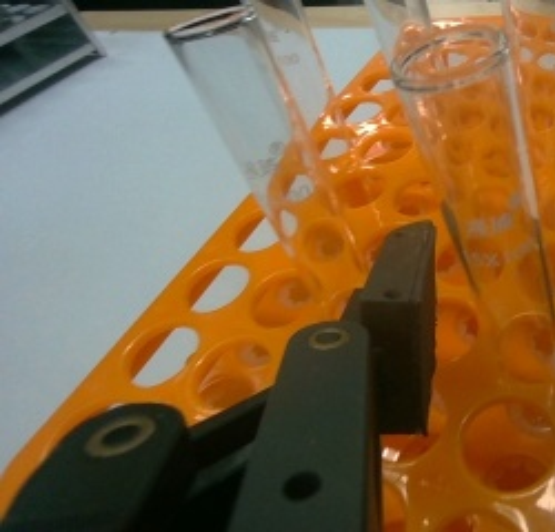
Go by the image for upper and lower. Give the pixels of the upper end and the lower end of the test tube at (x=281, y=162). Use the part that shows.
(x=208, y=14) and (x=342, y=285)

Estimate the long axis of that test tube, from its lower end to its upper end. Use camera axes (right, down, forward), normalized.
(-0.35, -0.57, -0.75)

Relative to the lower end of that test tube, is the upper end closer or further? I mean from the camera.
Closer

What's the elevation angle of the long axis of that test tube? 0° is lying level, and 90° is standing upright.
82 deg

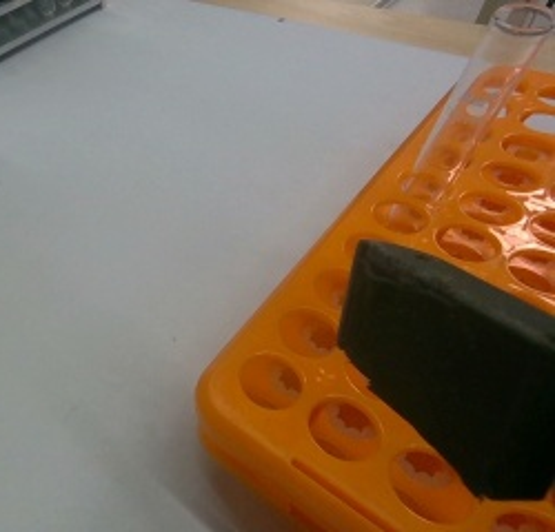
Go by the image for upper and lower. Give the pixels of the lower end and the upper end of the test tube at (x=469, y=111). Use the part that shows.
(x=419, y=199) and (x=534, y=3)

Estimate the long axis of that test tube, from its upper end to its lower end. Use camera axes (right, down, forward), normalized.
(-0.11, 0.52, 0.85)

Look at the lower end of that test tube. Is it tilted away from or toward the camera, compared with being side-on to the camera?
Away

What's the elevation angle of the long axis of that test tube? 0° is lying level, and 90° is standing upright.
80 deg

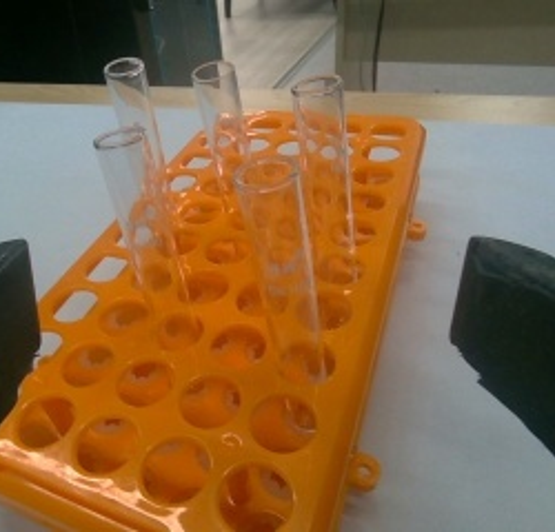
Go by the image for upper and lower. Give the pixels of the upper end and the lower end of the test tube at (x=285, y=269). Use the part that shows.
(x=264, y=156) and (x=307, y=383)

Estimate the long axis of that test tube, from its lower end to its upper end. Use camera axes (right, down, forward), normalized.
(-0.17, -0.87, -0.47)

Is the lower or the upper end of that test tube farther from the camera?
Lower

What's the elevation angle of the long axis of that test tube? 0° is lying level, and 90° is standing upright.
75 deg

